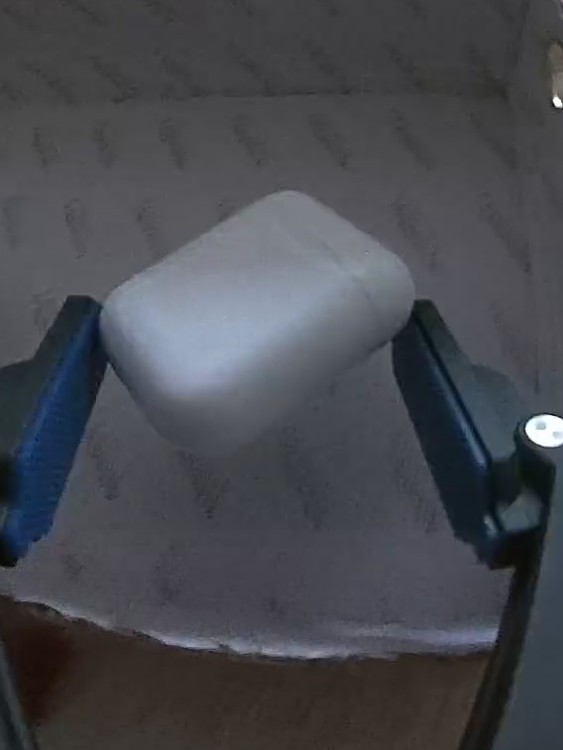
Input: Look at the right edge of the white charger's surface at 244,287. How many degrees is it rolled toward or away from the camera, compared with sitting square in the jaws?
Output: Toward the camera by 9°.
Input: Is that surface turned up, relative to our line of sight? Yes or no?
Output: Yes.
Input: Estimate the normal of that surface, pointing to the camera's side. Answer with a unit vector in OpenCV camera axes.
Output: (-0.11, -0.56, -0.82)
